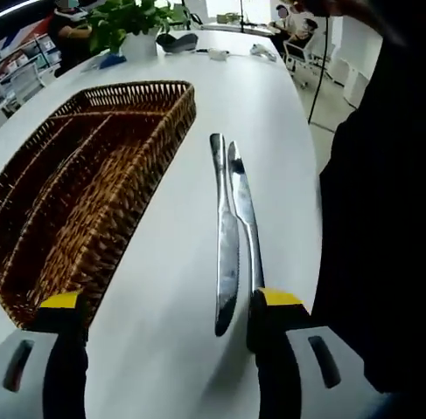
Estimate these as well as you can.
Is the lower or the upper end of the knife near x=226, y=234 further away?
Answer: Upper
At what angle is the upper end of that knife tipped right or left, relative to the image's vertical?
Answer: Left by 2 deg
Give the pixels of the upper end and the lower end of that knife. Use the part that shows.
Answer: x=216, y=133 and x=224, y=335
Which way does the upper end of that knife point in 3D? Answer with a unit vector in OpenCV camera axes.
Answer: x=-0.03, y=-0.87, z=0.49
